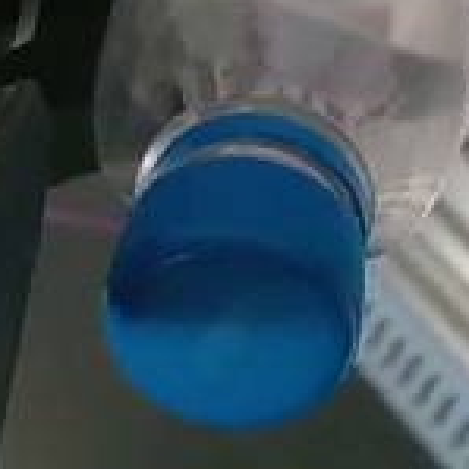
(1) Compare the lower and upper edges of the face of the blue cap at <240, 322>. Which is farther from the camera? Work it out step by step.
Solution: Normal (right, down, forward): [-0.19, 0.46, -0.87]
Result: The lower edge
